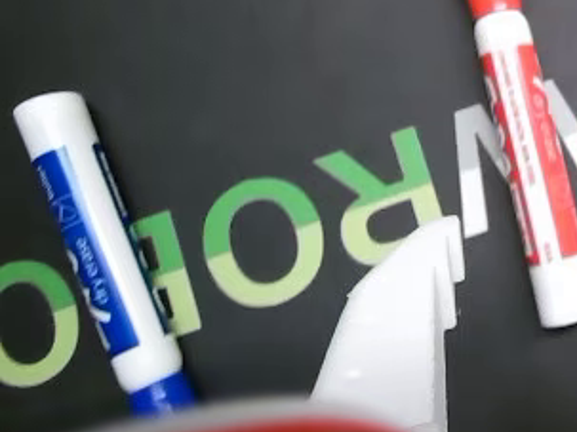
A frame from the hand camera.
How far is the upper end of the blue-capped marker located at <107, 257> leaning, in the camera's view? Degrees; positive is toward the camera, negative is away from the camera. -8
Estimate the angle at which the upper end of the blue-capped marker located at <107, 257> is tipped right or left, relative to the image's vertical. 20 degrees left
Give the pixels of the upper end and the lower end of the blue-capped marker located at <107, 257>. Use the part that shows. <48, 93> and <168, 416>
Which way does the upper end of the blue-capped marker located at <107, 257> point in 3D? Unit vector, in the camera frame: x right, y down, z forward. x=-0.36, y=-0.93, z=0.10
